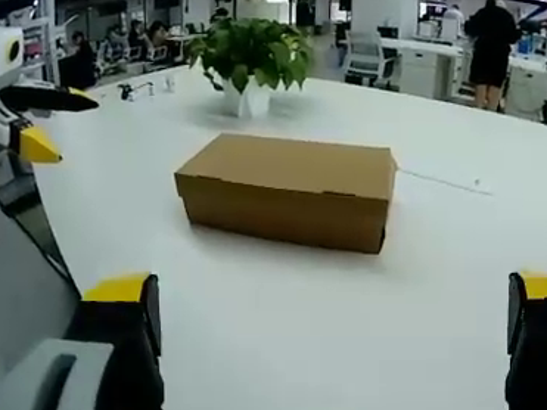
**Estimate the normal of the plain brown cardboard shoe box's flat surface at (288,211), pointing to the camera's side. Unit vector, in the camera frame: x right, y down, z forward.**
(-0.33, 0.57, -0.75)

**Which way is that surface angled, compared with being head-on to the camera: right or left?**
left

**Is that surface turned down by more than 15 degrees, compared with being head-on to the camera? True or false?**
true

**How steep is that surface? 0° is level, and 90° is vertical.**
89 degrees

